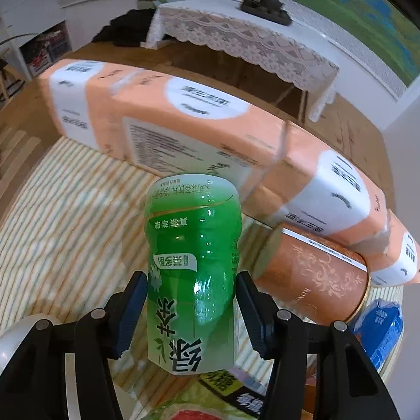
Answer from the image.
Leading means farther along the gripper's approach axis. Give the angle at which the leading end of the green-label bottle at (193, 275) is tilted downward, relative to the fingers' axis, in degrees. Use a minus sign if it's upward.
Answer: -65
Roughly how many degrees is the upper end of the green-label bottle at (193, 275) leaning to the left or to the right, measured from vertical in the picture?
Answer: 1° to the right.
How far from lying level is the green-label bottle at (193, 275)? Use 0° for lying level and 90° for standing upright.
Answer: 7°.
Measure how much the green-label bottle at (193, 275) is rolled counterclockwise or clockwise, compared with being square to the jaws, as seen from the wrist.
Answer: 1° clockwise.
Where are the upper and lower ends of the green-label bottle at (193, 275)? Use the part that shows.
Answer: (195, 174) and (190, 374)
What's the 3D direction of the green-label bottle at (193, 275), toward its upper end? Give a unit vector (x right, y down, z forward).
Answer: x=0.00, y=-0.97, z=0.24
